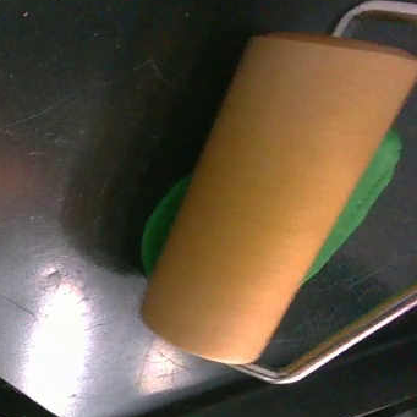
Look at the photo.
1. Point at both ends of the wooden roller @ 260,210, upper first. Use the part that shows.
348,38 and 188,351
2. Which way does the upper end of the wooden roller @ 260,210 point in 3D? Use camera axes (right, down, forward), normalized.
[0.34, -0.91, -0.24]
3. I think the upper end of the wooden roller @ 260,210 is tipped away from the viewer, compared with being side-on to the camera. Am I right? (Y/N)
N
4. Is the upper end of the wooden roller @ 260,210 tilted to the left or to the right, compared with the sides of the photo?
right
